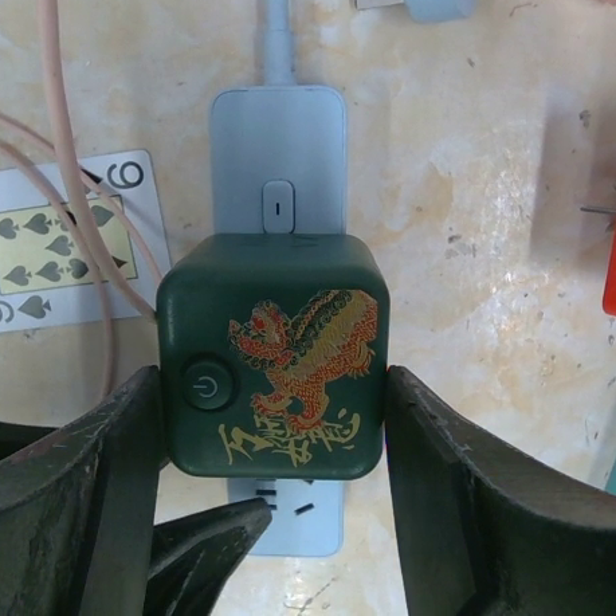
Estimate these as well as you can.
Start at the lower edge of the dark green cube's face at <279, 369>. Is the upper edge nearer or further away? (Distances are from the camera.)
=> nearer
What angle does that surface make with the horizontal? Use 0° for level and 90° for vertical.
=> 5°
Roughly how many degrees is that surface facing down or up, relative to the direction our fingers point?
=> 38° up
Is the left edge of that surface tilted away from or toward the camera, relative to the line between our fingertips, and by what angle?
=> 3° away
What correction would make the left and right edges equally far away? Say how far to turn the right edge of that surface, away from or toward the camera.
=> turn it 4° away from the camera
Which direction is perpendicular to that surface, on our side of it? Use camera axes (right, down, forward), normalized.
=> (-0.01, 0.21, -0.98)
